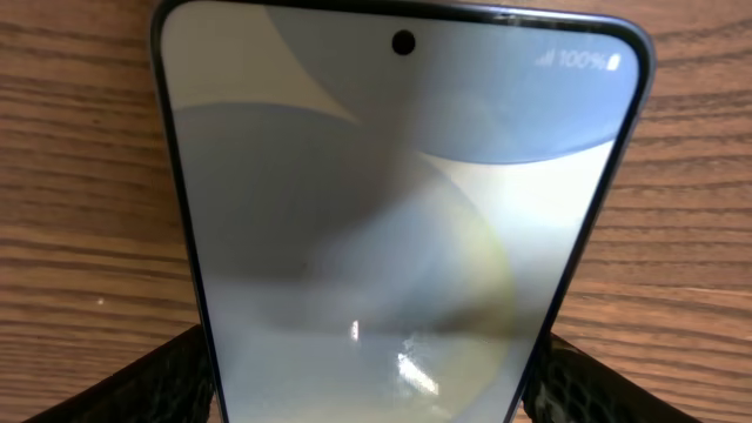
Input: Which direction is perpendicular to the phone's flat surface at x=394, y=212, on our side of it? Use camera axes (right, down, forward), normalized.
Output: [0.01, 0.40, -0.92]
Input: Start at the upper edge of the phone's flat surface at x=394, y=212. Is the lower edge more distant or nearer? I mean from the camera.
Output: More distant
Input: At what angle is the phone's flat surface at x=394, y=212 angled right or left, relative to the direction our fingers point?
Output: 1 degree right
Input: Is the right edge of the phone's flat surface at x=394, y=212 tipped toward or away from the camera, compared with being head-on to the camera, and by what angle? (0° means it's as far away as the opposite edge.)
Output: 3 degrees away from the camera
